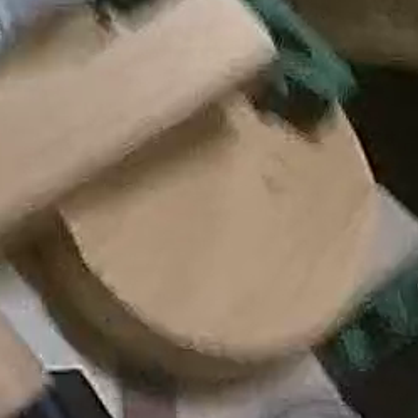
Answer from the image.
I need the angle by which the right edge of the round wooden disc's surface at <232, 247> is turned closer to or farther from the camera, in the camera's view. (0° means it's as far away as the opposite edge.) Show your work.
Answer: Normal (right, down, forward): (0.41, -0.41, -0.81)
Result: farther by 28°
